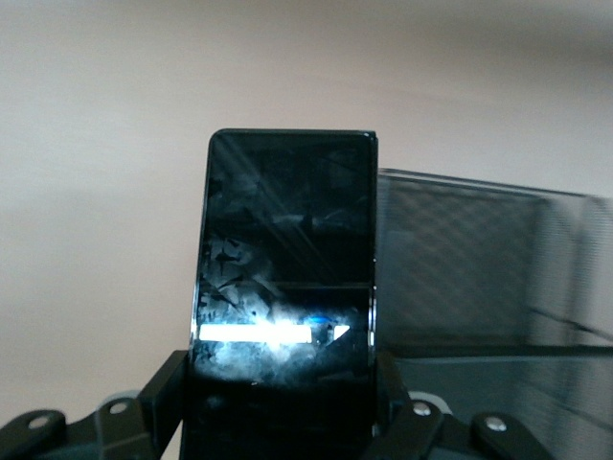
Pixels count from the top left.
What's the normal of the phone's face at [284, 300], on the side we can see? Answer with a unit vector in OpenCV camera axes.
(-0.05, -0.13, -0.99)
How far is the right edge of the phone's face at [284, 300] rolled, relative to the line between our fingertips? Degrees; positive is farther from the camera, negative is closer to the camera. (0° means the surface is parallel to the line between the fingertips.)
-3
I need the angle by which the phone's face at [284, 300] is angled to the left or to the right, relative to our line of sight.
left by 6 deg
